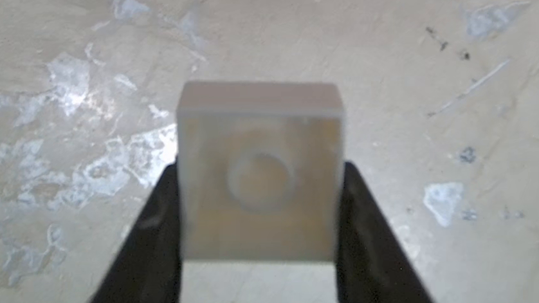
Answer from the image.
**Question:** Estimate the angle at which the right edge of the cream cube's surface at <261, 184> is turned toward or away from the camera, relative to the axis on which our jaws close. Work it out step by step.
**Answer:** Normal (right, down, forward): (0.06, 0.57, -0.82)
Line between the fingertips: (1.00, -0.01, 0.04)
Result: away from the camera by 1°

